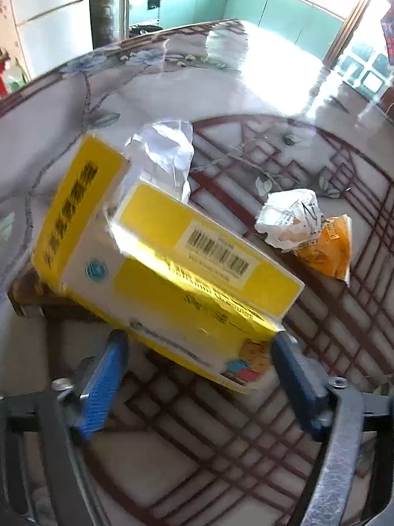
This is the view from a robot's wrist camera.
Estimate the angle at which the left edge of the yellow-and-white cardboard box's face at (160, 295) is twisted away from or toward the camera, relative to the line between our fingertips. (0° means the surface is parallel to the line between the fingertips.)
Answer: 0 deg
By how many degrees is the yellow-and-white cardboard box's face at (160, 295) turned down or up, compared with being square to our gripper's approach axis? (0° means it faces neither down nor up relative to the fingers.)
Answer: 3 deg down
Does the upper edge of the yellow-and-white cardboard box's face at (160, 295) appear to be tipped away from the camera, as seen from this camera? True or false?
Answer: False
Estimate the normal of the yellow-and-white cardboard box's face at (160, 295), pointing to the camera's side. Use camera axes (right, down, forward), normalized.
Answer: [0.00, 0.29, -0.96]
